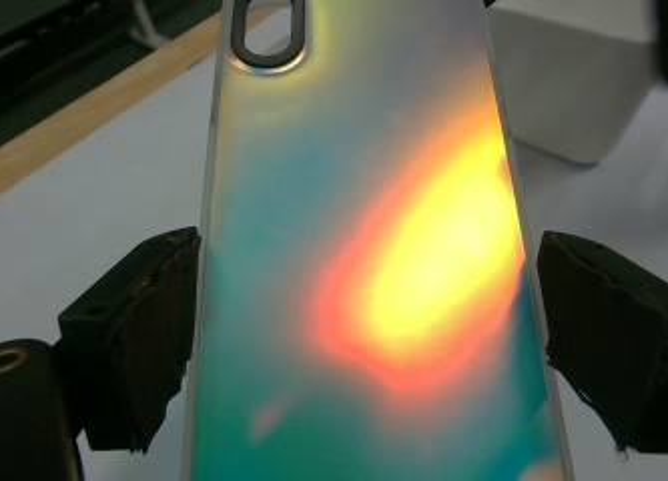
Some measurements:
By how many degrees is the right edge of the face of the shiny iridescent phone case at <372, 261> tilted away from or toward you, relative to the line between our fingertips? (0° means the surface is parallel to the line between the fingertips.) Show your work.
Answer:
Normal (right, down, forward): x=0.06, y=-0.28, z=-0.96
Line between the fingertips: x=1.00, y=0.00, z=0.02
Result: Away from me by 2 degrees.
